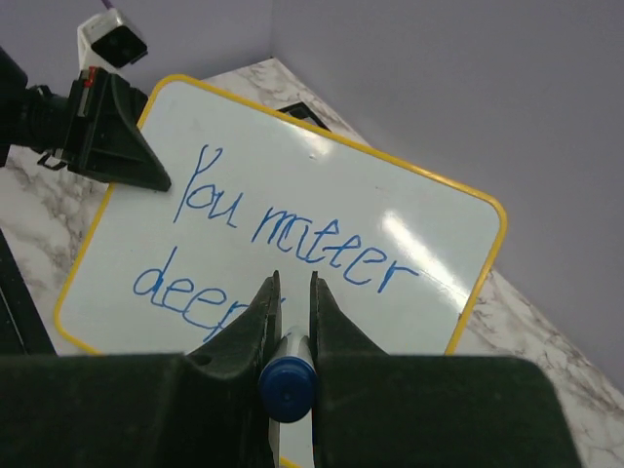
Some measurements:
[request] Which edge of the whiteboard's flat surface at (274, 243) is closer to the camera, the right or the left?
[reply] Right
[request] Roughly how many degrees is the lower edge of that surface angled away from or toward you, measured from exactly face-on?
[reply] 4 degrees toward
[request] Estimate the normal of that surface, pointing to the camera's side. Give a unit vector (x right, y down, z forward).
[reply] x=-0.17, y=-0.10, z=-0.98
